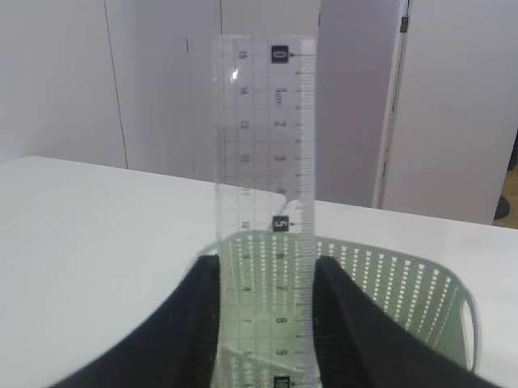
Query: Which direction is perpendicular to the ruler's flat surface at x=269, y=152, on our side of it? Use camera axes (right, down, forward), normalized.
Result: x=0.02, y=0.17, z=-0.99
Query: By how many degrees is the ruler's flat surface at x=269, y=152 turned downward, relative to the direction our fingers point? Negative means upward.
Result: -13
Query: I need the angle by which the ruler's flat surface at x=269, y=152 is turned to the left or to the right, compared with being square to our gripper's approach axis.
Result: Right by 1°
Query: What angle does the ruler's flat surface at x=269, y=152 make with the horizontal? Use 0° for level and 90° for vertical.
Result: 75°
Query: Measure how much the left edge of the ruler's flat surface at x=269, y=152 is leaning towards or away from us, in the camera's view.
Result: Towards by 3°
